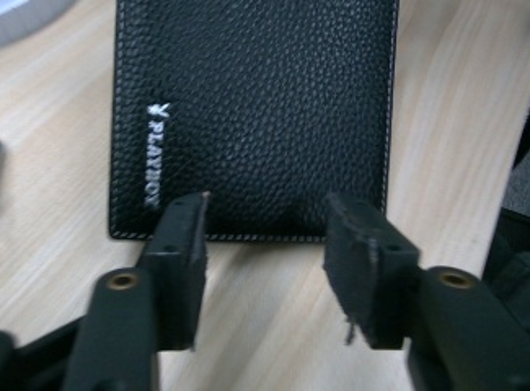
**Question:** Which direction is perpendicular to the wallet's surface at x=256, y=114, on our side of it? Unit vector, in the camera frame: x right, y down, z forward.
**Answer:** [0.19, 0.00, -0.98]

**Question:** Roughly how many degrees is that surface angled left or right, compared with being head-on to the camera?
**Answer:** 10° right.

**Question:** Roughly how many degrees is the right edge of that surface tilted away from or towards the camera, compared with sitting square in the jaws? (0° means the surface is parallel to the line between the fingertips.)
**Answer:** 7° away.

